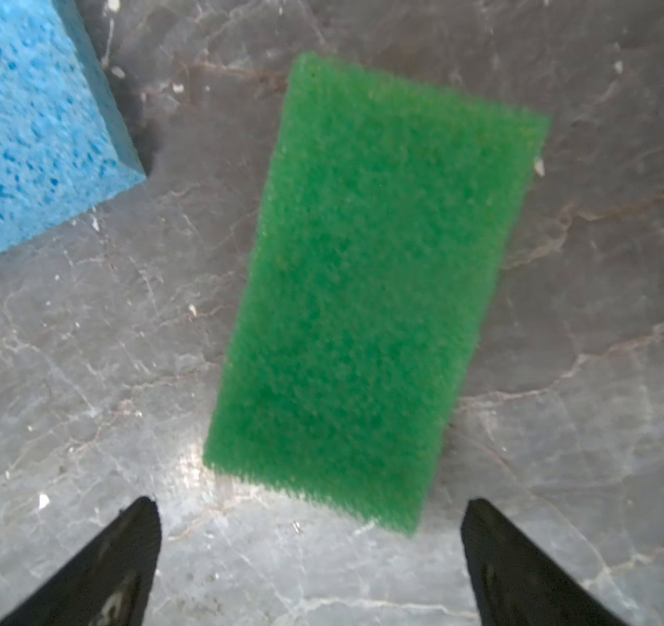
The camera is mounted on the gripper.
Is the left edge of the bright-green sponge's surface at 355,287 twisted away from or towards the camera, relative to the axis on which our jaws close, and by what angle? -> 6 degrees away from the camera
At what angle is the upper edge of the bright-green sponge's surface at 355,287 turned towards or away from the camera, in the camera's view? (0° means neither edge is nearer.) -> 2 degrees towards the camera
